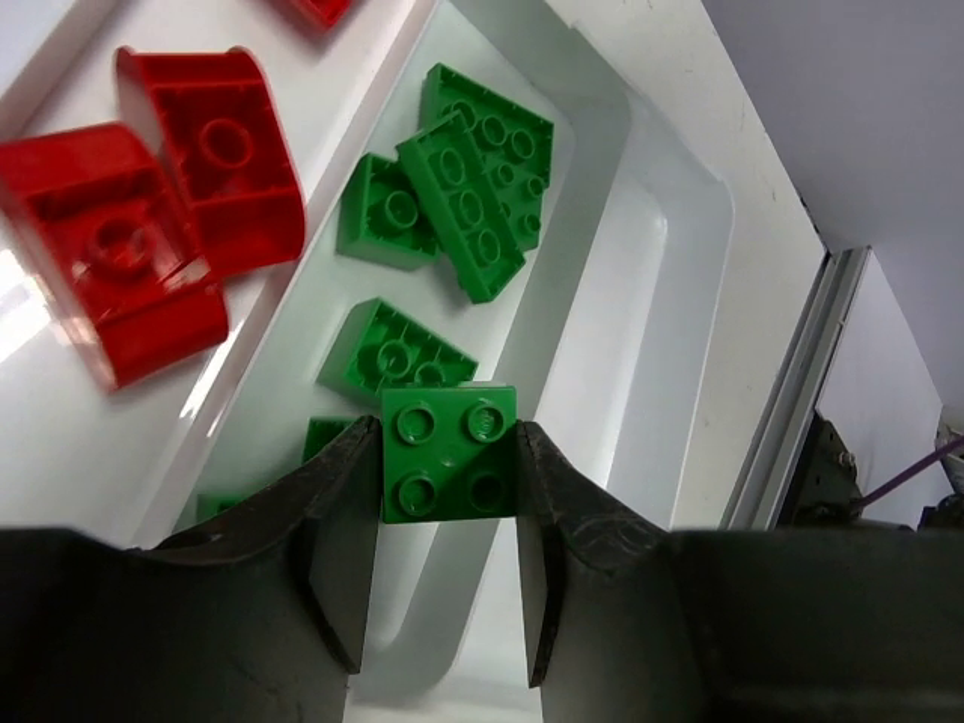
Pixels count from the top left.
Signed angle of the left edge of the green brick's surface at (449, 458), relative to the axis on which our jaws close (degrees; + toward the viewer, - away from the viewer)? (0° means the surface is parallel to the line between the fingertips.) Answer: 8
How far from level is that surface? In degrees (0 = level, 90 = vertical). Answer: 30 degrees
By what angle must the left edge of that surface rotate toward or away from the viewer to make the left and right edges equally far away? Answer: turn it 5 degrees away from the viewer
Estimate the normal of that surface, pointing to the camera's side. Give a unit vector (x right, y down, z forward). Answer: x=0.15, y=0.03, z=-0.99
